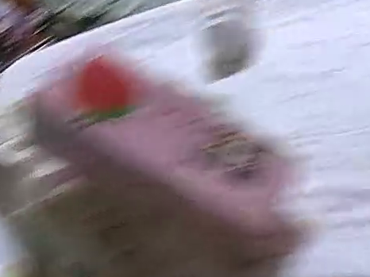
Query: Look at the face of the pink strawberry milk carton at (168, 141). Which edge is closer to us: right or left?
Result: Left.
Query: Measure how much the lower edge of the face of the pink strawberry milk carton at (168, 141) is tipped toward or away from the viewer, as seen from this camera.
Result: 32° toward.
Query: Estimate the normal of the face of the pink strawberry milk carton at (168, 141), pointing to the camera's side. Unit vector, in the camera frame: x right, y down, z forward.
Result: x=0.21, y=-0.53, z=-0.82
